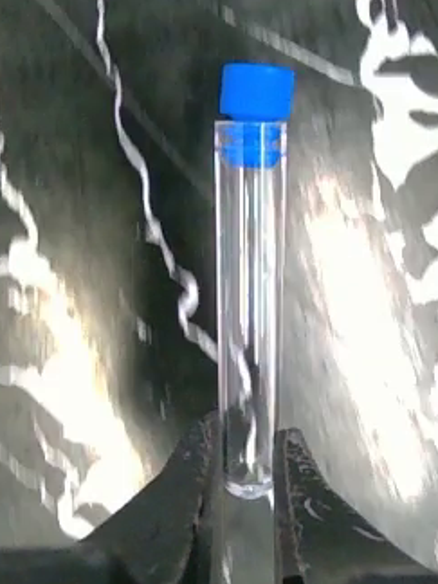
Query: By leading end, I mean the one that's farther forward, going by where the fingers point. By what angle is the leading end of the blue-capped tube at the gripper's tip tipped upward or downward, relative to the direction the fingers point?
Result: Up by 61°.
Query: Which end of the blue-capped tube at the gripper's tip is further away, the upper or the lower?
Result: Lower.
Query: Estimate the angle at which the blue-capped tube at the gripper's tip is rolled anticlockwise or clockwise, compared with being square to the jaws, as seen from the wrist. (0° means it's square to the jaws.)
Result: 0°.
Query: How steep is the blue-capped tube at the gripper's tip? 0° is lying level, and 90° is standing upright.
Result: 2°.
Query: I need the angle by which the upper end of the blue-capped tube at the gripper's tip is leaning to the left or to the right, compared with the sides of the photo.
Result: 0°.
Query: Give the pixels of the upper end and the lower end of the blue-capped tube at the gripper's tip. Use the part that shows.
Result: <250, 64> and <247, 496>
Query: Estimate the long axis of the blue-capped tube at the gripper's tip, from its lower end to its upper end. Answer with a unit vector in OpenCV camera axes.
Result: x=-0.01, y=-0.96, z=-0.28
